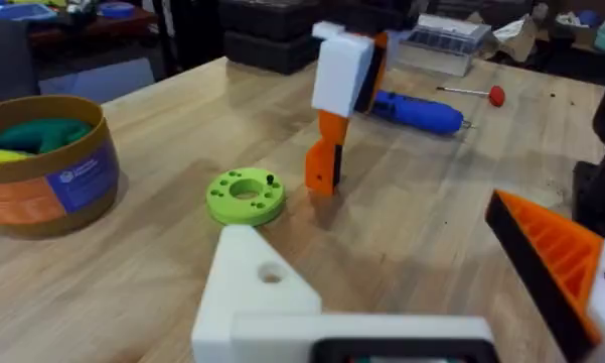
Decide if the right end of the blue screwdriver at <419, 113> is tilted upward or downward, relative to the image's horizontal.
Down.
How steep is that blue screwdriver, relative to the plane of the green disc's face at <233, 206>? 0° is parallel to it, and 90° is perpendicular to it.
0°.
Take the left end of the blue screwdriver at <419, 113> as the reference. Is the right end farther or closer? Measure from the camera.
Closer.
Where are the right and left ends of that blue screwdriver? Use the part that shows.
<468, 126> and <374, 101>
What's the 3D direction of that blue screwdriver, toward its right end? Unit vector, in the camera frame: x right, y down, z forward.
x=0.85, y=0.33, z=-0.41
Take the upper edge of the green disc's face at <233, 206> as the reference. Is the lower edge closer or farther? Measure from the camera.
Closer.
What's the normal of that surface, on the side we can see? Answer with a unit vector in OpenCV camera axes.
x=0.01, y=-0.78, z=-0.62
